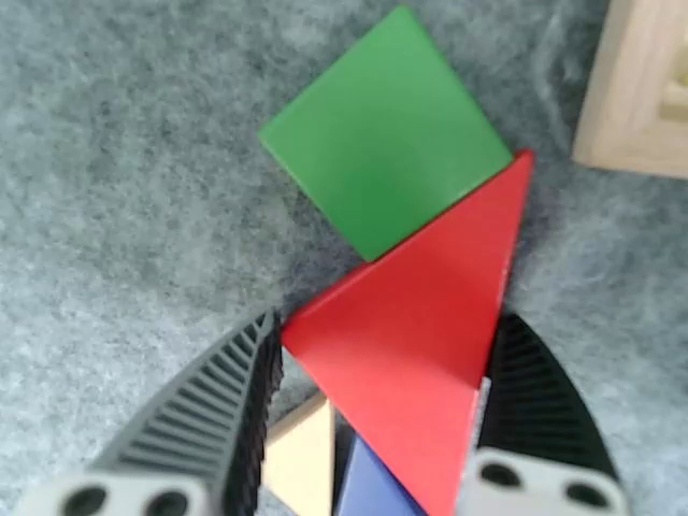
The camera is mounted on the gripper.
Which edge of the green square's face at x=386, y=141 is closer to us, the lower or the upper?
upper
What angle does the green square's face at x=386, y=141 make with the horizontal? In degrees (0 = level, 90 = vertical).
3 degrees
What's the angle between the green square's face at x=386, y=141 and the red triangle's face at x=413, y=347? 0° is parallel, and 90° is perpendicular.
3 degrees
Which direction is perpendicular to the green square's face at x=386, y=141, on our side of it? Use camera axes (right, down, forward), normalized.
x=-0.05, y=0.40, z=-0.92
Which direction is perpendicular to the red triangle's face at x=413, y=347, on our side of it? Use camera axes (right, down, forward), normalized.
x=-0.07, y=0.36, z=-0.93
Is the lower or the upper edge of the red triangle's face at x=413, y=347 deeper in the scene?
lower
